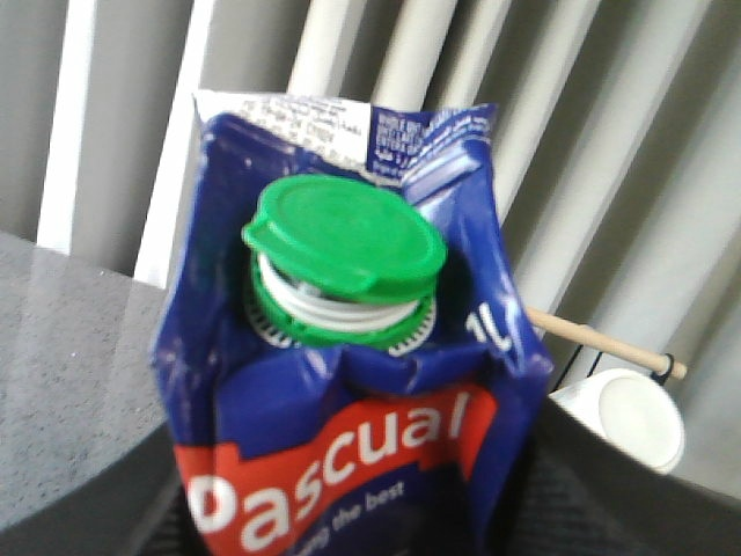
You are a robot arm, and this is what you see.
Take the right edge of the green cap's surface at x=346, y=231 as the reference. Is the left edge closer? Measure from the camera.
yes

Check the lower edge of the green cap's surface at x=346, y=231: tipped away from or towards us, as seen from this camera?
towards

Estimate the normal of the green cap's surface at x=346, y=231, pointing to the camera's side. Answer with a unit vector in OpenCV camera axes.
(0.28, -0.76, -0.59)

